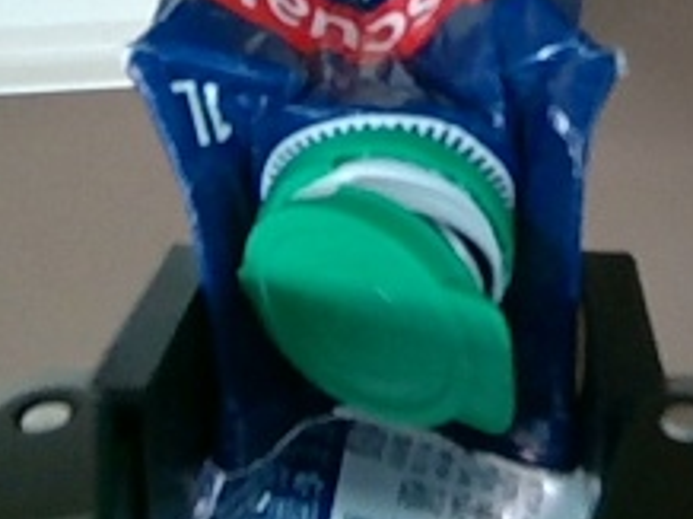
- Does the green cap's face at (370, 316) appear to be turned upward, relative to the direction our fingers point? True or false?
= false
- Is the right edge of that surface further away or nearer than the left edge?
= nearer
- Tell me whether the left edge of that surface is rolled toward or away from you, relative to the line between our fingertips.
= away
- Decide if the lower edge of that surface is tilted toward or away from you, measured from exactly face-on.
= away
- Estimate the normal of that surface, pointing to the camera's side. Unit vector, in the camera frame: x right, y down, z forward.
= (-0.36, 0.61, -0.71)
